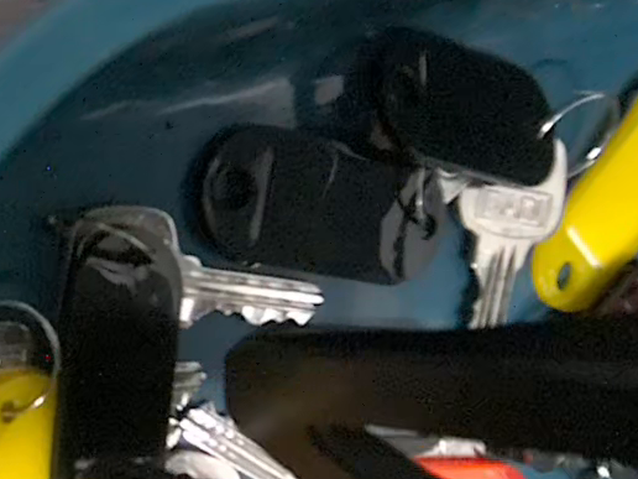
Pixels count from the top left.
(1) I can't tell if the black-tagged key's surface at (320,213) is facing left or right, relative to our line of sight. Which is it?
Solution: right
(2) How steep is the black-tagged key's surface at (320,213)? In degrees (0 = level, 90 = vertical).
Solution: 2 degrees
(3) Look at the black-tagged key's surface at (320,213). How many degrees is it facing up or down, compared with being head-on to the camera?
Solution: down by 8 degrees
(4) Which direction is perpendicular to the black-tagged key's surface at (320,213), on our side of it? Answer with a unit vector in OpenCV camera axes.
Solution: (0.66, 0.12, -0.74)
